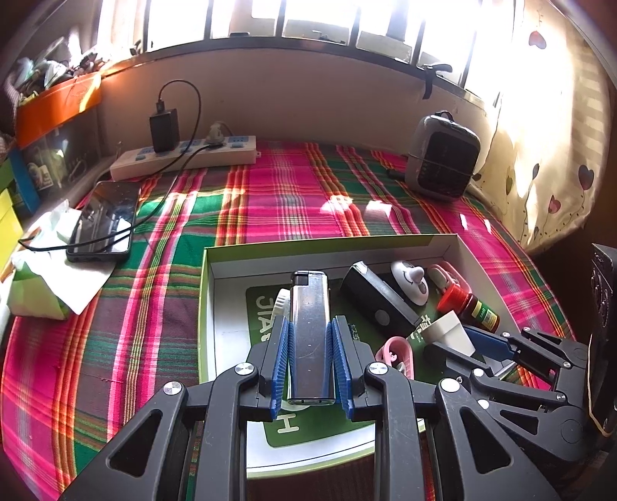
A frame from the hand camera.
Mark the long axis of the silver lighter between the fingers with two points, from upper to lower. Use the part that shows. (308, 270) and (311, 405)
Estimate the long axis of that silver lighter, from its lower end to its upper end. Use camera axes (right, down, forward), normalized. (-0.01, -0.68, 0.74)
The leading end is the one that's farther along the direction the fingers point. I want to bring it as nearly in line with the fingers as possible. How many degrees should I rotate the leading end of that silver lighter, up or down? turn it down by 30°
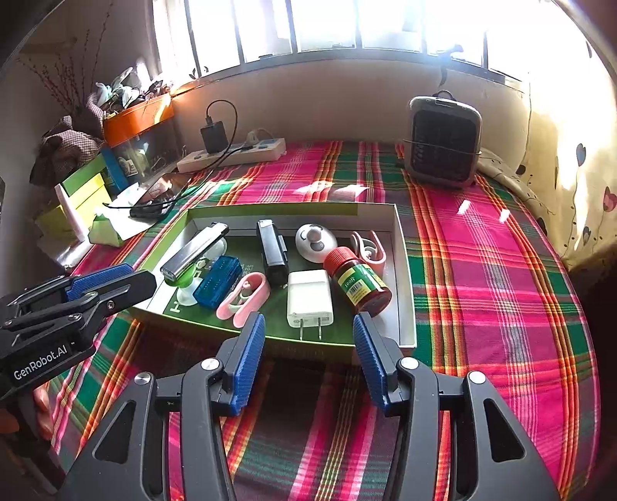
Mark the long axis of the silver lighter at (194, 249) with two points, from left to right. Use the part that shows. (164, 277) and (224, 222)
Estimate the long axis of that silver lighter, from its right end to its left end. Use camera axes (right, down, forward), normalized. (-0.40, 0.59, -0.70)
